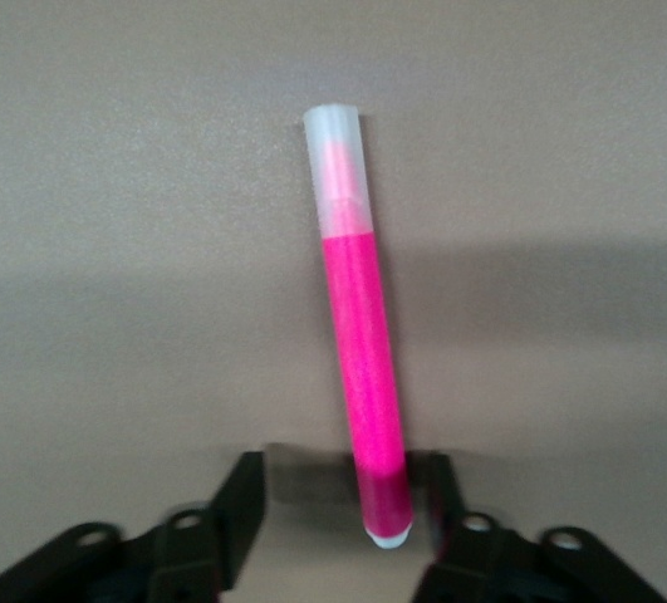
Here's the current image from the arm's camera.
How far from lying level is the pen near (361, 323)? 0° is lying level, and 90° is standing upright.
2 degrees

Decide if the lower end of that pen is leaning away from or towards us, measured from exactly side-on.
away

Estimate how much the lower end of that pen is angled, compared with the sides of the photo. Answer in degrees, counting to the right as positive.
9

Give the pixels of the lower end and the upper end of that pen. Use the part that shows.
(397, 546) and (326, 105)

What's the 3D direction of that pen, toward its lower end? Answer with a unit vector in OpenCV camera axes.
[0.16, 0.98, 0.10]

